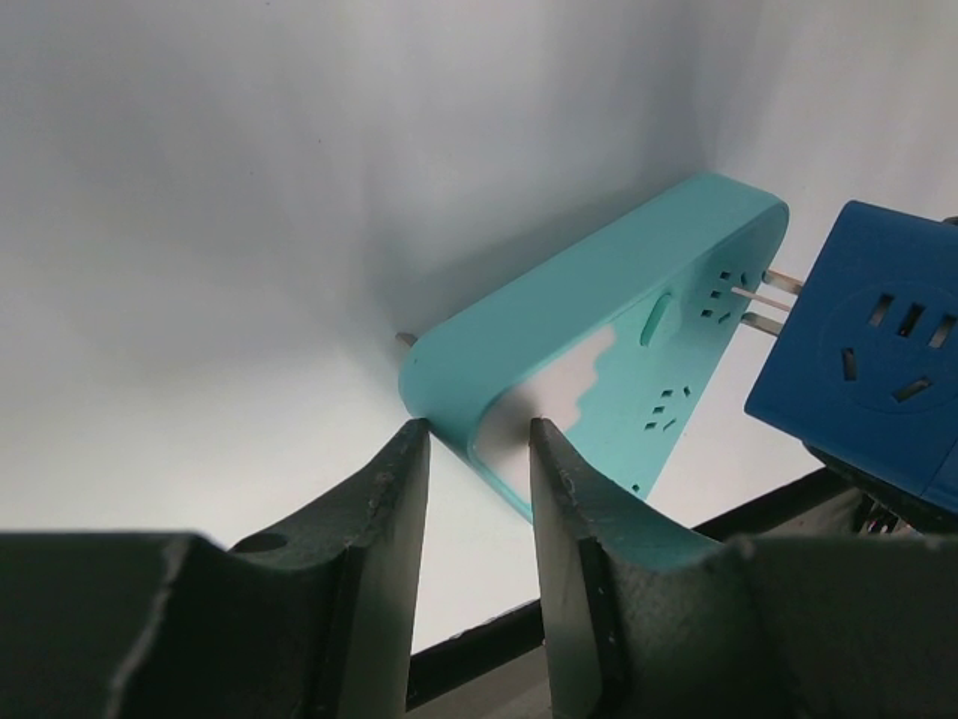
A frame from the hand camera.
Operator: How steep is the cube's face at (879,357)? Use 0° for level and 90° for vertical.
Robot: 76 degrees
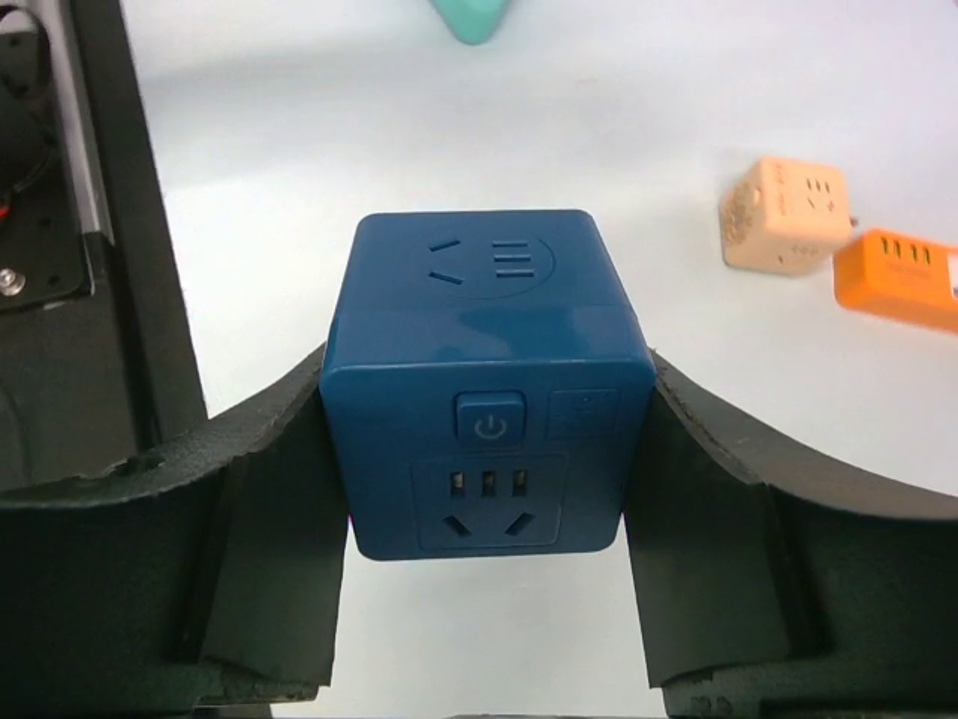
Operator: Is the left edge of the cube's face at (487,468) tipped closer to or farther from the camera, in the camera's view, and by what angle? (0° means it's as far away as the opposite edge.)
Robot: closer by 5 degrees
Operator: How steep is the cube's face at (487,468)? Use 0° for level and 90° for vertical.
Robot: 61 degrees
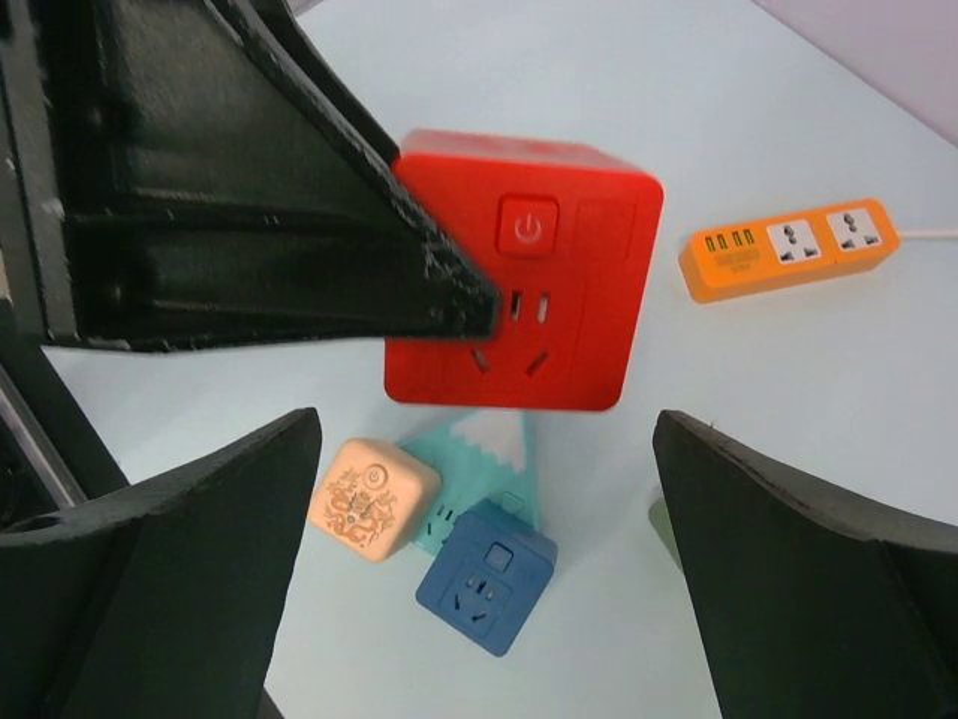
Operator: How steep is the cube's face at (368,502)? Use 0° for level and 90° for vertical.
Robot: 7 degrees
